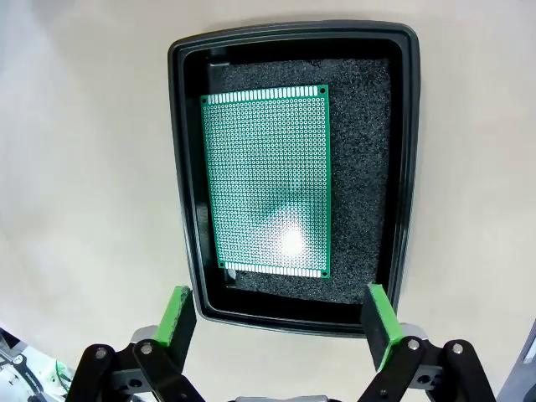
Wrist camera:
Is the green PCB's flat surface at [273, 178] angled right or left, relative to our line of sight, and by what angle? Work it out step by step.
Normal (right, down, forward): (-0.23, 0.28, -0.93)
Result: 13° left
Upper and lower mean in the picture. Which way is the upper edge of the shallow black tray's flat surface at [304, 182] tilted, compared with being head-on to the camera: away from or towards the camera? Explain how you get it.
Normal (right, down, forward): (-0.24, 0.27, -0.93)
Result: Towards the camera
